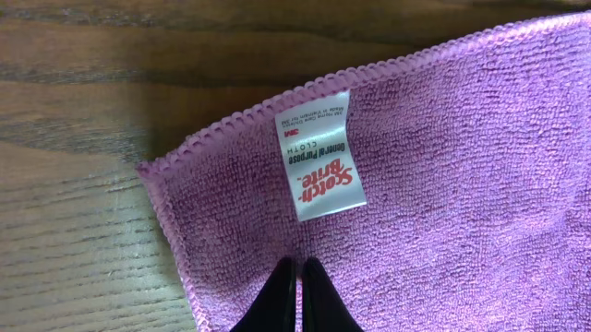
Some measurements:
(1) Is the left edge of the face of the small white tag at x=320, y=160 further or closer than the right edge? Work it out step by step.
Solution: Normal (right, down, forward): [0.18, 0.22, -0.96]
Result: closer
